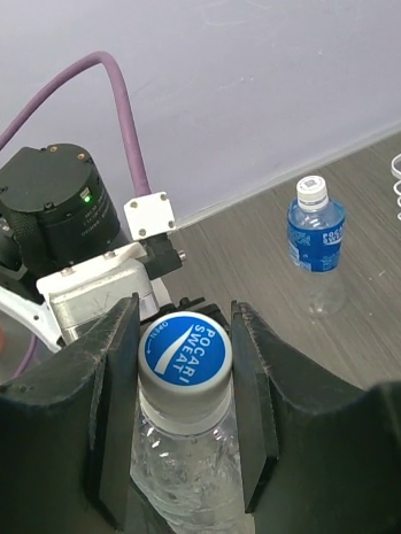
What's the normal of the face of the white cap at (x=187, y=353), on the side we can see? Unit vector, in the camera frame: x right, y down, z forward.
(0.04, -0.55, -0.83)
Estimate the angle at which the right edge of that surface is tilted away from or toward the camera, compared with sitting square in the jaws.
Away from the camera by 2 degrees
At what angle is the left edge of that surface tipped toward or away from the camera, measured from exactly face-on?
Toward the camera by 1 degree
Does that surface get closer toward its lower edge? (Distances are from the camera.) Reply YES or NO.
YES
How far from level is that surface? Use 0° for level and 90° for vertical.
19 degrees
